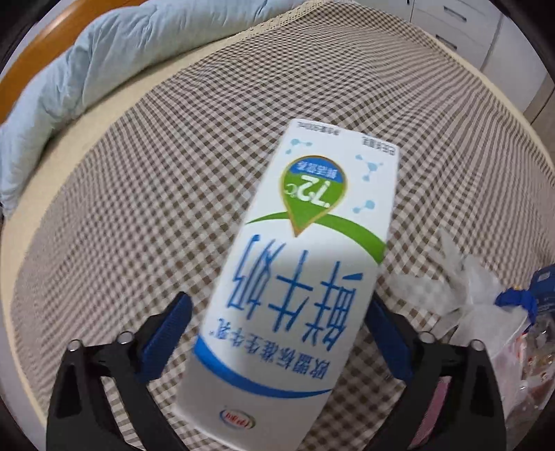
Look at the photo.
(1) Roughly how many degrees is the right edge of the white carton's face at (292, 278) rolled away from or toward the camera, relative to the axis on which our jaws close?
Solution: 10 deg toward.
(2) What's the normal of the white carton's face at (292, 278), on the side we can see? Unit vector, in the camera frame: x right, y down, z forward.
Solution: [-0.15, -0.34, -0.93]
